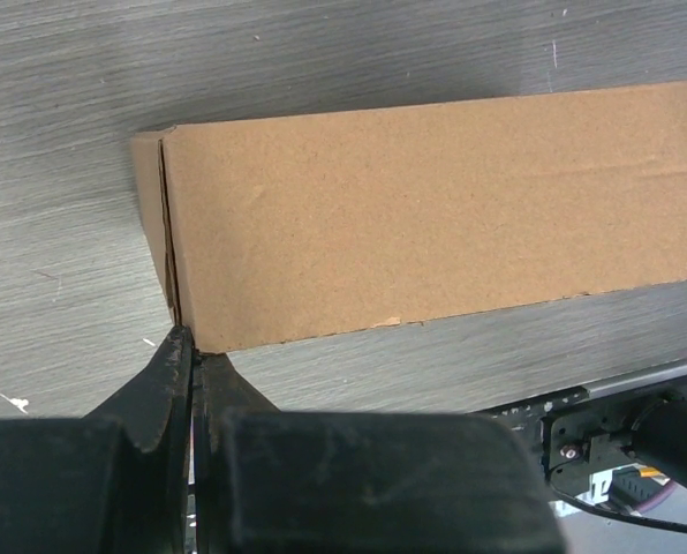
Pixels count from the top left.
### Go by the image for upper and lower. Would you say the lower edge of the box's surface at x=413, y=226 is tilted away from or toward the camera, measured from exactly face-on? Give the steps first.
Normal (right, down, forward): (0.39, -0.09, -0.92)
Result: toward the camera

